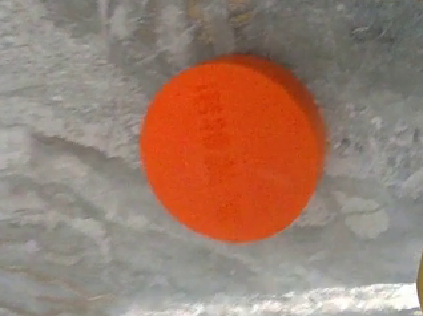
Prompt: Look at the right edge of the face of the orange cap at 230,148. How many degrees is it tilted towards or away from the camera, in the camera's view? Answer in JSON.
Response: {"direction": "towards", "degrees": 17}

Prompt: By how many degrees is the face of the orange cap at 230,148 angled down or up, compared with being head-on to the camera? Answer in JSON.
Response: {"direction": "down", "degrees": 17}

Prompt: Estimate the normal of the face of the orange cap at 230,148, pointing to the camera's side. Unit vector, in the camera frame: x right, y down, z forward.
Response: (-0.32, 0.29, -0.90)

